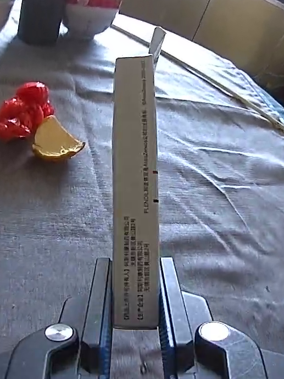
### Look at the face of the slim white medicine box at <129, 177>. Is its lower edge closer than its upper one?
yes

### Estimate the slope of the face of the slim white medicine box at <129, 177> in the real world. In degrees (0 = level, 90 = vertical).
35°

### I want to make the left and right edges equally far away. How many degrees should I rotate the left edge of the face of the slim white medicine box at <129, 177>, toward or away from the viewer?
turn it 7° toward the viewer

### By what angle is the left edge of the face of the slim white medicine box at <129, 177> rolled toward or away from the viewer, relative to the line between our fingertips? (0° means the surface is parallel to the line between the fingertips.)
7° away from the viewer

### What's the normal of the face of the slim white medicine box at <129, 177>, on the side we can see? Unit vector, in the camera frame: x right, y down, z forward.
x=-0.08, y=-0.29, z=-0.96

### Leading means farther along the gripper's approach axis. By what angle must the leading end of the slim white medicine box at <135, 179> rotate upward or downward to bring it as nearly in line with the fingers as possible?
turn it 56° downward

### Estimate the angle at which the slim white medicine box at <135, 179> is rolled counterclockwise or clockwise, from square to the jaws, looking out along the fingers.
1° counterclockwise

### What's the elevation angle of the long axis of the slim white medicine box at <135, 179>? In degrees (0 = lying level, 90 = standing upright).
25°

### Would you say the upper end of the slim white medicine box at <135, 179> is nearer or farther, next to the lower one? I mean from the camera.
farther

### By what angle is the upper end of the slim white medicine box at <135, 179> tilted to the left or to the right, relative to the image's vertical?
1° to the left

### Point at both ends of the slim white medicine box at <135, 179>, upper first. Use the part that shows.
<132, 27> and <137, 330>

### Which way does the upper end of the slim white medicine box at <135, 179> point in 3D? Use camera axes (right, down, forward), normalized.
x=-0.02, y=-0.96, z=0.29

